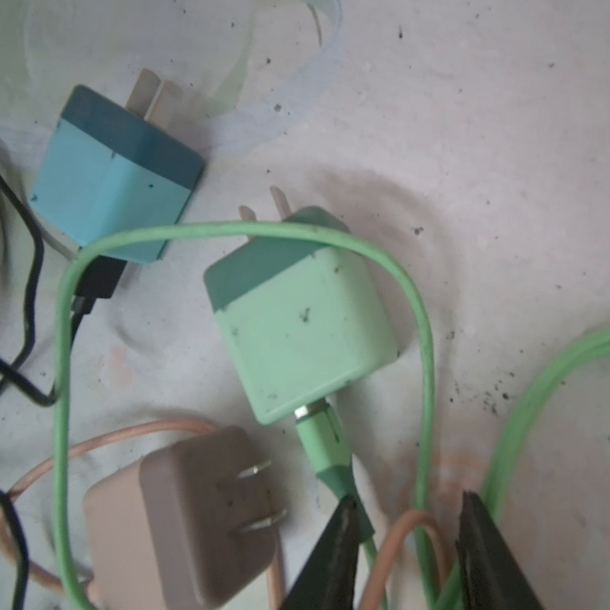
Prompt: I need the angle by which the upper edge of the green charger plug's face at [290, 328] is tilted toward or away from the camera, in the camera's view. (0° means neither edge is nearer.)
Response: away by 2°

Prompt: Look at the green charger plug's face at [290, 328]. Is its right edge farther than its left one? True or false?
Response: false

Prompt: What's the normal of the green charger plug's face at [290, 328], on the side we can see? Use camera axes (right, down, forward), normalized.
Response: x=-0.49, y=-0.09, z=-0.86

